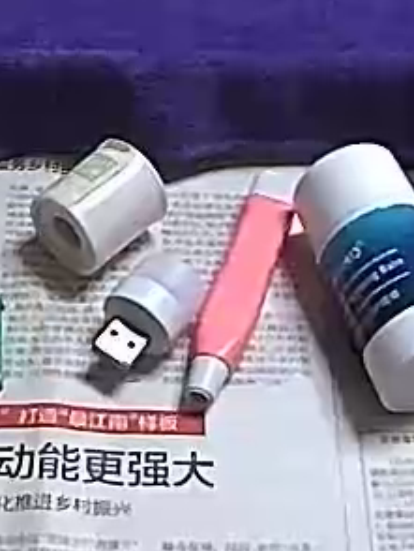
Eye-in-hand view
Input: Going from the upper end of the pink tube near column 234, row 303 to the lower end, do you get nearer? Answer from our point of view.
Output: yep
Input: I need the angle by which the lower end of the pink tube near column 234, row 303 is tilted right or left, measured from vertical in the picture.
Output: left by 20 degrees
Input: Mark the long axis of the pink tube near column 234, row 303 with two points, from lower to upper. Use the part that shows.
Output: column 194, row 411 and column 273, row 194
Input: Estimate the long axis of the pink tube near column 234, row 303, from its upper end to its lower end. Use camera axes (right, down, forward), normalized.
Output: [-0.29, 0.74, -0.60]
